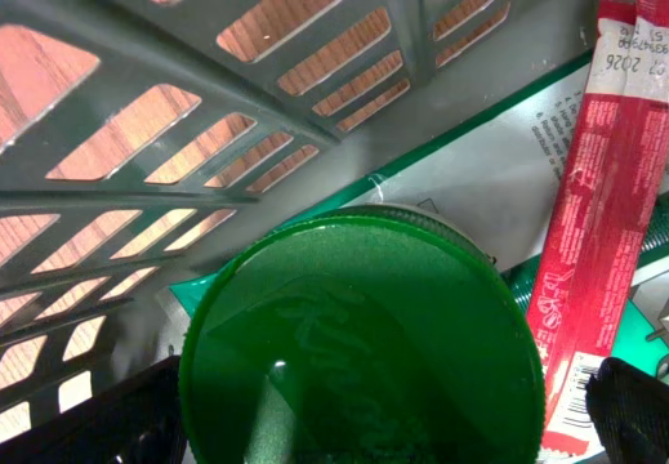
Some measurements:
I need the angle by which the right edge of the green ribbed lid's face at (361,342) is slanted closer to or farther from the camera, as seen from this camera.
Closer by 9°
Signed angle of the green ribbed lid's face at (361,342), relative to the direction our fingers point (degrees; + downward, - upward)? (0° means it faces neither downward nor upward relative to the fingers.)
-19
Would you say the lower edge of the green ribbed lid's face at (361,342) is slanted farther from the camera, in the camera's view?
Yes
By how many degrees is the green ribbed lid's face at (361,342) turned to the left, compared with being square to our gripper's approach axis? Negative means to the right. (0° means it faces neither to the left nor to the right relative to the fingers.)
5
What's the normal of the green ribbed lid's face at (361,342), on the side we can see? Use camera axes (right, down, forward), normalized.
x=-0.21, y=0.13, z=-0.97
